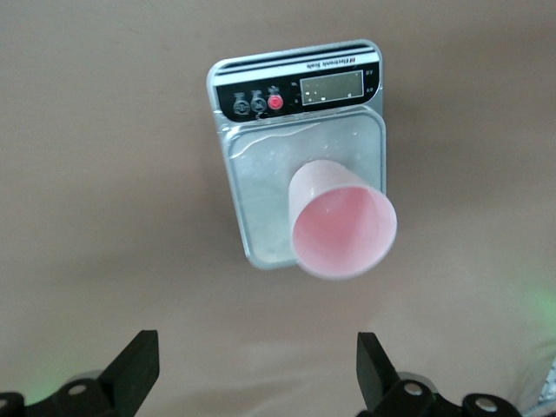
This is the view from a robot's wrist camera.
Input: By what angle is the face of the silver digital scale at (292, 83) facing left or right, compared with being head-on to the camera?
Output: 6 degrees right
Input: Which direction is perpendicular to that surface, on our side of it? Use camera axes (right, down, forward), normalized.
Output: (0.07, 0.28, -0.96)
